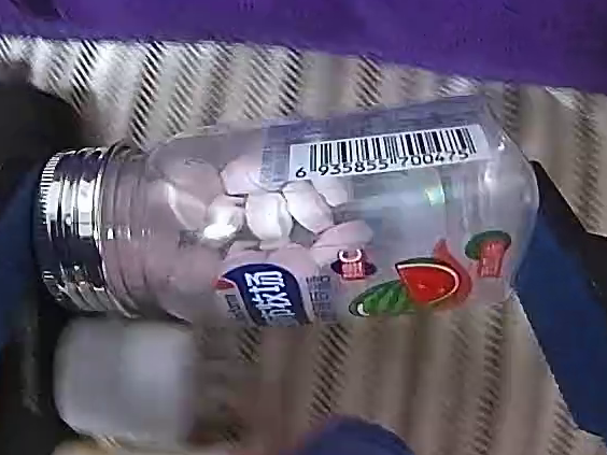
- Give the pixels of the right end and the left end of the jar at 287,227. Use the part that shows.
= 537,198 and 36,233
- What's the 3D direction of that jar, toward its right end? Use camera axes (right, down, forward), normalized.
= x=0.99, y=-0.08, z=-0.14
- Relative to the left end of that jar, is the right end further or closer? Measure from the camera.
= Closer
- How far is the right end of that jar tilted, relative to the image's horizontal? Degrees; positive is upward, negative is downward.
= 4
